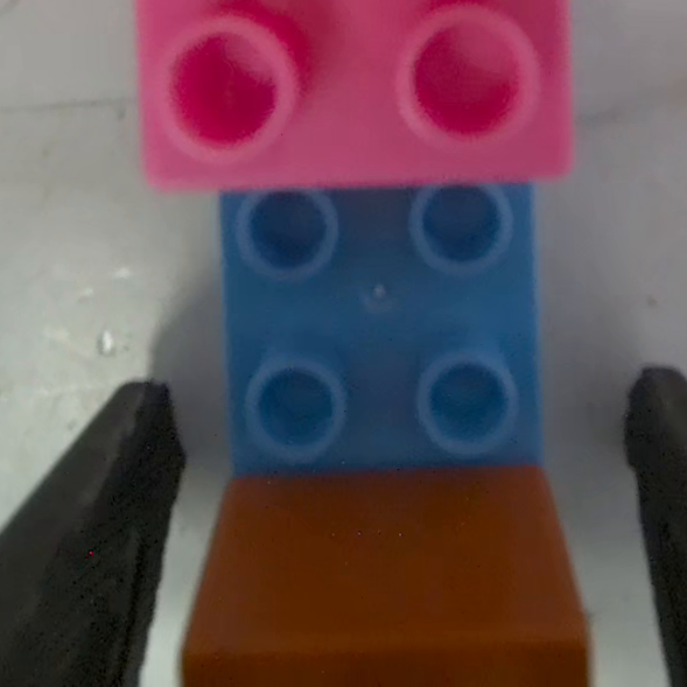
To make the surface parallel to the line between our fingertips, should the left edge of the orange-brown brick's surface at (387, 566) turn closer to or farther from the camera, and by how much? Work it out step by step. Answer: Normal (right, down, forward): [-0.05, -0.87, -0.49]
Line between the fingertips: [1.00, 0.02, -0.06]
Result: turn it 2° closer to the camera
